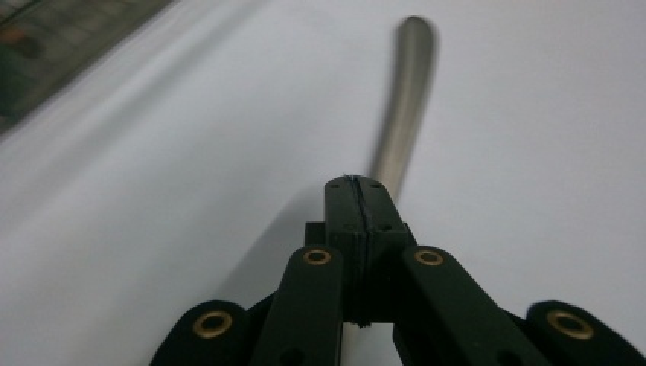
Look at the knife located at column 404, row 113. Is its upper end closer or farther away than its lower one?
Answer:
farther away
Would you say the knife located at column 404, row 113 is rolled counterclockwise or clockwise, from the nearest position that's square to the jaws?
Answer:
clockwise
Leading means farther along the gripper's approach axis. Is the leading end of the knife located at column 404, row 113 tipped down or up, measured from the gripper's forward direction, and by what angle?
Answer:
50° up
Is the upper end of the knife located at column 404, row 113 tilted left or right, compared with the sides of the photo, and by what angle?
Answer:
14° right
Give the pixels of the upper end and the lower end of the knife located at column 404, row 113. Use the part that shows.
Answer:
column 428, row 18 and column 382, row 197
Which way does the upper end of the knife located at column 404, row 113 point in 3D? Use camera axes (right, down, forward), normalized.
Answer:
[0.30, -0.88, 0.36]
